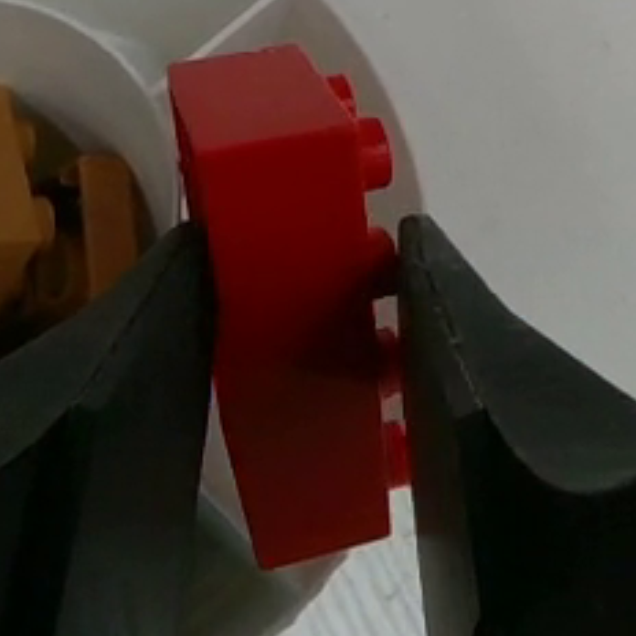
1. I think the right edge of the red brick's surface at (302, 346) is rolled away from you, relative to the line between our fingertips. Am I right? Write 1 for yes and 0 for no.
1
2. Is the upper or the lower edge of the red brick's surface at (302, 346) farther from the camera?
lower
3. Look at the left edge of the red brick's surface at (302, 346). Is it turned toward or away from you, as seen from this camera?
toward
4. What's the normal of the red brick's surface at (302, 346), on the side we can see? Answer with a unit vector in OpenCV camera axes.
(0.16, 0.55, -0.82)
